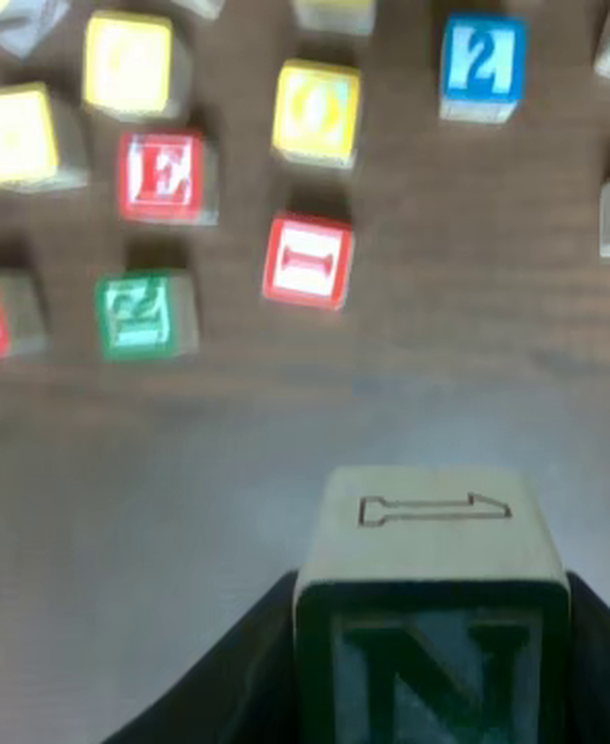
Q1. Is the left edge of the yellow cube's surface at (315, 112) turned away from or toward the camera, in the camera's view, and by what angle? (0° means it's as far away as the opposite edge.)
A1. 7 deg away from the camera.

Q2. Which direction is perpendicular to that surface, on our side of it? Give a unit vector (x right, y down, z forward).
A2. [-0.14, 0.16, -0.98]

